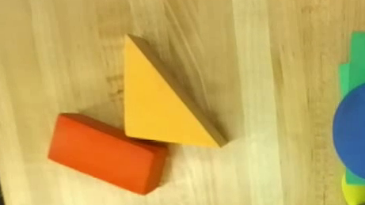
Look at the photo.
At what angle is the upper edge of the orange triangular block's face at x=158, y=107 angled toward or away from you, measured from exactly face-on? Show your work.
Normal (right, down, forward): x=-0.16, y=-0.05, z=-0.99
Result: away by 2 deg

